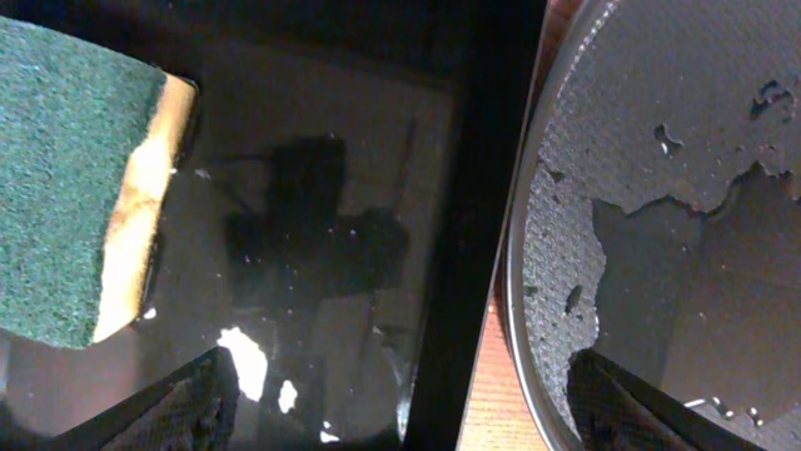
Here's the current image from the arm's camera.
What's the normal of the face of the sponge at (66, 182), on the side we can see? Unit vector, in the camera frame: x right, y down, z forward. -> x=0.23, y=0.14, z=-0.96
